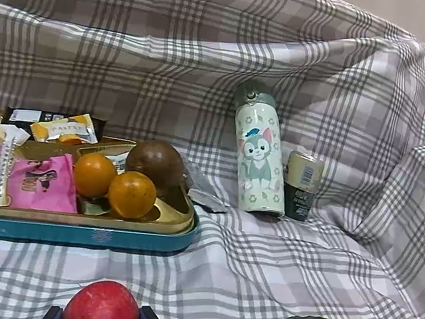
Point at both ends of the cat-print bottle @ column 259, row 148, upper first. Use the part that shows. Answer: column 252, row 80 and column 261, row 216
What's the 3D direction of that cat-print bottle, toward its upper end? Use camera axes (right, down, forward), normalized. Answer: x=0.01, y=-0.94, z=0.35
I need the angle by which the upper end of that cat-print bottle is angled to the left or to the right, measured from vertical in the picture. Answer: To the left by 4°.
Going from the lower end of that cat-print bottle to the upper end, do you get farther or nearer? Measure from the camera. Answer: Farther.
